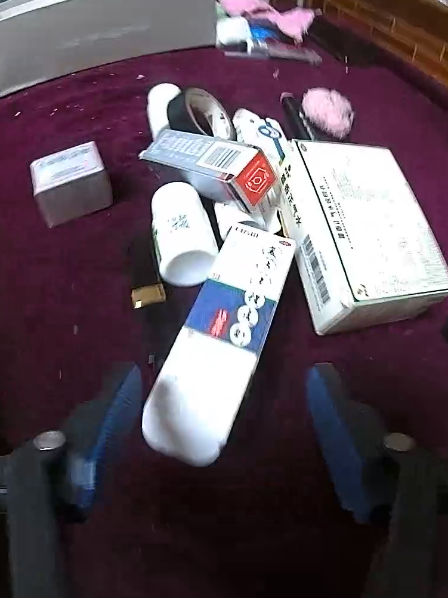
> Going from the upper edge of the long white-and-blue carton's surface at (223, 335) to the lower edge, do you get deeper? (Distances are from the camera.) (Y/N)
N
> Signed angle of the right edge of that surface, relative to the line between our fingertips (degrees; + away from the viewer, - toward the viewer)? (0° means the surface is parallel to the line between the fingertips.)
4
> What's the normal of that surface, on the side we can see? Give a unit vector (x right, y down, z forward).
x=0.09, y=-0.50, z=-0.86
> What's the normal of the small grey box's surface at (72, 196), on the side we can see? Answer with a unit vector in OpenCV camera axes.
x=0.44, y=0.77, z=-0.46
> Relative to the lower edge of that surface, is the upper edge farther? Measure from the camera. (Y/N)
N
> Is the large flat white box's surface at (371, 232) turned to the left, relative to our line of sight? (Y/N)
N
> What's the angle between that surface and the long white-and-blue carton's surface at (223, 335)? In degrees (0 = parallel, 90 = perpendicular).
9°.
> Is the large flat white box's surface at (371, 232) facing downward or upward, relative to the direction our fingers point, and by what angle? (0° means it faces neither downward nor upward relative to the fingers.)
41° up.
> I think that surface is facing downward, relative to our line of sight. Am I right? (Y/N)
N
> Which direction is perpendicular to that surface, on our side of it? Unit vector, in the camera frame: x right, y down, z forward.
x=0.18, y=-0.39, z=-0.90
